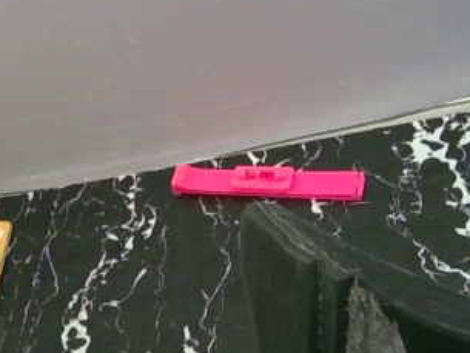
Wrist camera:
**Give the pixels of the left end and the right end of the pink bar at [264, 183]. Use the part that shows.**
[171, 179] and [364, 187]

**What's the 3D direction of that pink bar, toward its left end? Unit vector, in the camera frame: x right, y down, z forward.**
[-0.96, -0.03, 0.29]

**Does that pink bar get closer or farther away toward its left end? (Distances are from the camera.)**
Farther away.

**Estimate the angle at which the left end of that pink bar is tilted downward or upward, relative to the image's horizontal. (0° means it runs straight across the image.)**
Up by 2 degrees.

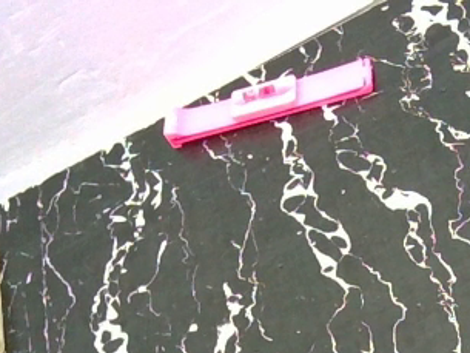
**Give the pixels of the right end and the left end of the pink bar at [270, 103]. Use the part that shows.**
[374, 74] and [163, 132]

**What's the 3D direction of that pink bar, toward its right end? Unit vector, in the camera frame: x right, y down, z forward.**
[0.89, -0.25, -0.38]

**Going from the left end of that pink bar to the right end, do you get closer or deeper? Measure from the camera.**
Closer.

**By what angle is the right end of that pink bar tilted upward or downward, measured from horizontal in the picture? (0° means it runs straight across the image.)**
Up by 15 degrees.

